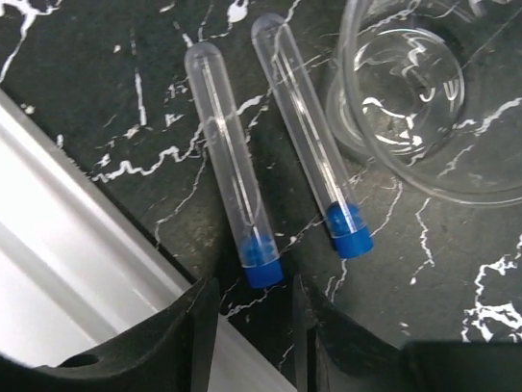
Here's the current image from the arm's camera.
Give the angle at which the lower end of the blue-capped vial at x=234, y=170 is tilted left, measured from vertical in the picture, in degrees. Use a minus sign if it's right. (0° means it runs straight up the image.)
-16
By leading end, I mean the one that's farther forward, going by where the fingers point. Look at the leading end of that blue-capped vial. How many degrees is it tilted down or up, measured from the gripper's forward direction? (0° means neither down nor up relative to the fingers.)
Up by 53 degrees
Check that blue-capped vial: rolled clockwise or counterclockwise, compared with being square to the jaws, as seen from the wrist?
Counterclockwise
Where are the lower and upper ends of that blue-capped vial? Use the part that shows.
x=267, y=286 and x=197, y=43
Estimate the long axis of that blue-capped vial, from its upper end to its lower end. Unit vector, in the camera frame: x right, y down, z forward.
[0.27, 0.96, 0.12]
